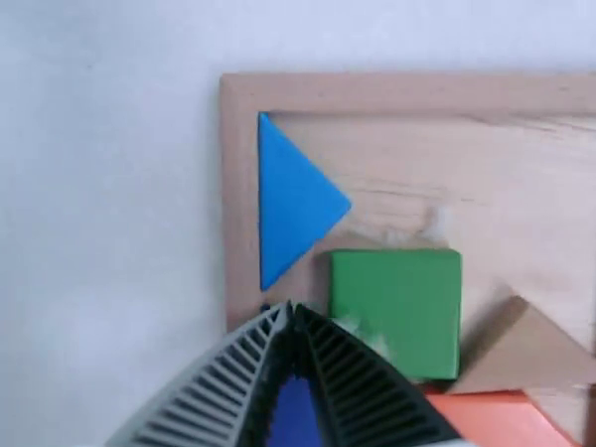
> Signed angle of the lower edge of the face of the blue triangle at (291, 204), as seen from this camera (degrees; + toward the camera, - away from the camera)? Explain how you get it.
Normal (right, down, forward): x=-0.12, y=0.09, z=-0.99
Result: -3
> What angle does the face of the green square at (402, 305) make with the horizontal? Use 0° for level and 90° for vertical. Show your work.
Normal (right, down, forward): x=-0.09, y=0.06, z=-0.99
Up: x=-0.08, y=0.09, z=-0.99
Result: 2 deg
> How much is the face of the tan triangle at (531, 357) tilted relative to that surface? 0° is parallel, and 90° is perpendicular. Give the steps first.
Normal (right, down, forward): x=-0.05, y=0.04, z=-1.00
Other normal: x=-0.09, y=0.06, z=-0.99
Result: 2 deg
